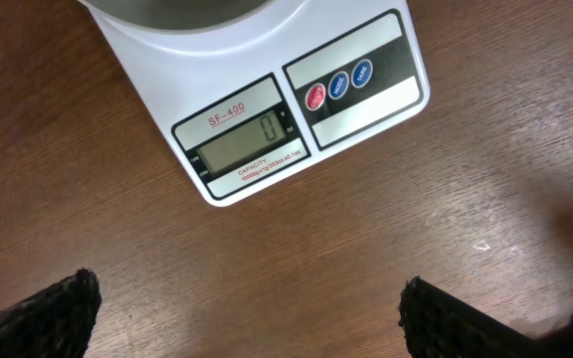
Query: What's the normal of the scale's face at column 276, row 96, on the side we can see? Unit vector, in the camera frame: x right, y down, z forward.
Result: x=0.12, y=0.37, z=-0.92
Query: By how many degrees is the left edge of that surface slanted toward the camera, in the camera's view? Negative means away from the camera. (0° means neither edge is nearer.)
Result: 6
